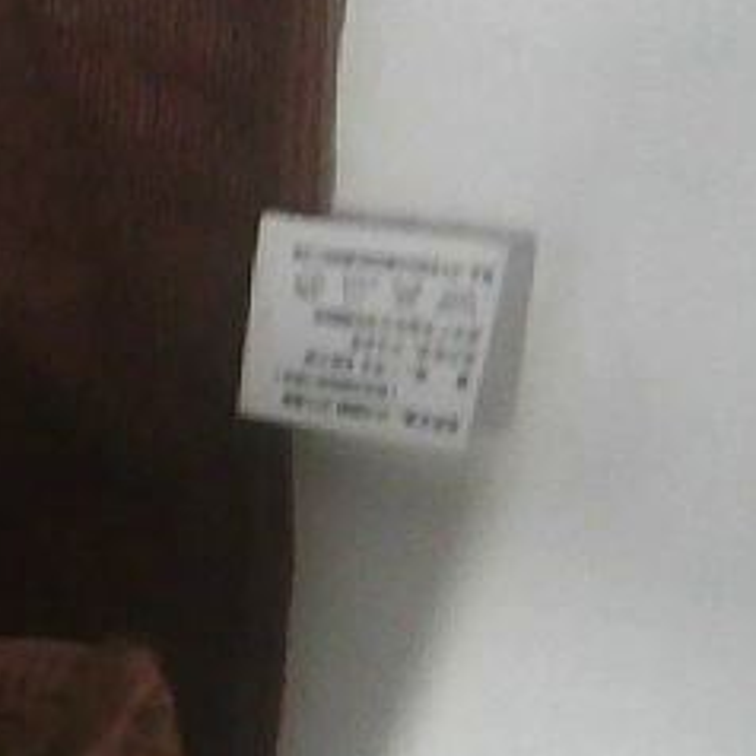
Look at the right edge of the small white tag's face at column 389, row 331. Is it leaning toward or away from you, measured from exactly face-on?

toward

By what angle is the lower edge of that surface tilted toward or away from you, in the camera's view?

3° away

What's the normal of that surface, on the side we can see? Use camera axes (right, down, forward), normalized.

[-0.16, 0.08, -0.98]

